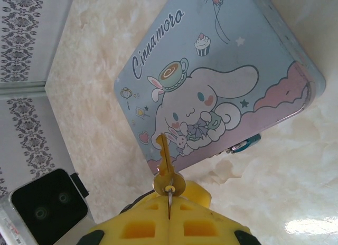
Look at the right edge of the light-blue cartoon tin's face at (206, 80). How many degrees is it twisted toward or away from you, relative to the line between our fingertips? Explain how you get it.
Normal (right, down, forward): [-0.69, 0.20, -0.70]
Line between the fingertips: [1.00, 0.00, 0.00]
Result: 43 deg toward
